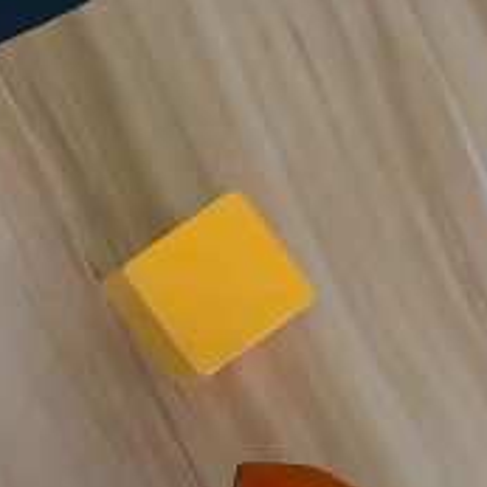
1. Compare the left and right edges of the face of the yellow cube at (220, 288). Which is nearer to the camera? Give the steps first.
Normal (right, down, forward): x=0.21, y=-0.14, z=-0.97
Result: the left edge
